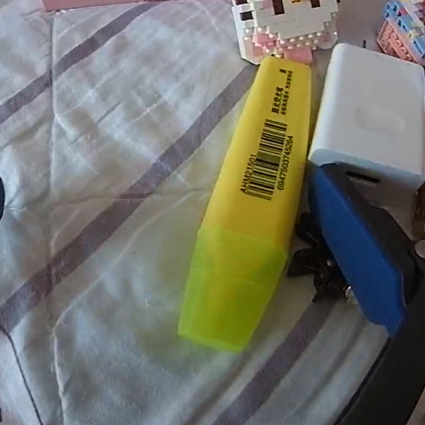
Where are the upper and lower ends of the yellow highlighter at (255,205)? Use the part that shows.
(285,56) and (210,348)
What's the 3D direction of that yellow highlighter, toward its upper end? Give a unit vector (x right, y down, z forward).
x=0.27, y=-0.89, z=0.37
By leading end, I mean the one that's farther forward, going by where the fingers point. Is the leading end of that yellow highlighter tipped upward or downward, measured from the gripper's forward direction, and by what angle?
32° up
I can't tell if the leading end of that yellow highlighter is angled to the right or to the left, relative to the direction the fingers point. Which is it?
right
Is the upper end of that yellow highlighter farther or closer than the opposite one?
farther
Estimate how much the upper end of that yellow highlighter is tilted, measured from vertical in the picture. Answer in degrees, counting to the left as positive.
-14
